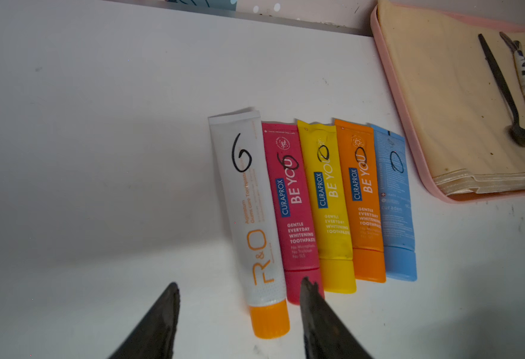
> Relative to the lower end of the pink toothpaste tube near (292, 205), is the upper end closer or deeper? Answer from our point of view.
deeper
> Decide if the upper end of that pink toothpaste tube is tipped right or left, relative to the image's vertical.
left
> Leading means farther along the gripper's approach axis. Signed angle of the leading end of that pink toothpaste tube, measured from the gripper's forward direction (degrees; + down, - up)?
-41
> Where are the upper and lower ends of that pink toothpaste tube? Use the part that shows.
(277, 119) and (309, 303)
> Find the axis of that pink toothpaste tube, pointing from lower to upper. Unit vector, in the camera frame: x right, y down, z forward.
x=-0.12, y=-0.93, z=0.35
